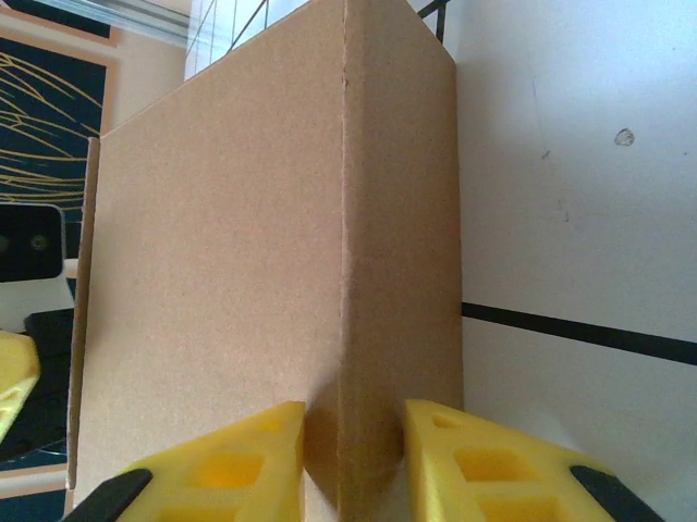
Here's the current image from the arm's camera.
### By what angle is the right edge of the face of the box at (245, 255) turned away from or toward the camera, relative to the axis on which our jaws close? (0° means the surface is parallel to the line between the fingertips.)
toward by 40°

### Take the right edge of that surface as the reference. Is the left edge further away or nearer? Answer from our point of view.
further away

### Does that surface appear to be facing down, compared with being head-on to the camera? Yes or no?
no

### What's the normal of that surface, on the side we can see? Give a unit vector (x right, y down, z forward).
x=-0.66, y=-0.10, z=-0.75

